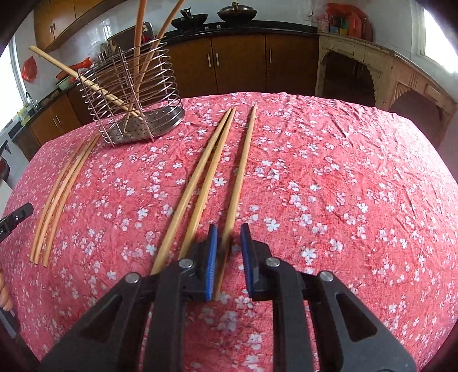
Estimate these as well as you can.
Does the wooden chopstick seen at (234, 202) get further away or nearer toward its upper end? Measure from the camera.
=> Further away.
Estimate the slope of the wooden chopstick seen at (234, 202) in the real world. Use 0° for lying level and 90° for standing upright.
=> 1 deg.
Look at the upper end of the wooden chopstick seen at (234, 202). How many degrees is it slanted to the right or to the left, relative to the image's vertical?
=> Right by 12 deg.
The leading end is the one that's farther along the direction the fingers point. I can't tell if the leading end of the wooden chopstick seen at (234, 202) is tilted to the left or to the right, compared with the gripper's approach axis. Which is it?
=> Right.
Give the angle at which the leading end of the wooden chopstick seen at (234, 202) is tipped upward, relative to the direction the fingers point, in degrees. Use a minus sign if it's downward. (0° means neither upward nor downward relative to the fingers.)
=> 38
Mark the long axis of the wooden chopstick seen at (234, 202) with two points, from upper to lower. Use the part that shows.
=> (255, 104) and (212, 299)
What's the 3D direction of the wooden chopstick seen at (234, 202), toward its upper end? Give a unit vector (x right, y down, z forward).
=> x=0.20, y=-0.77, z=0.60
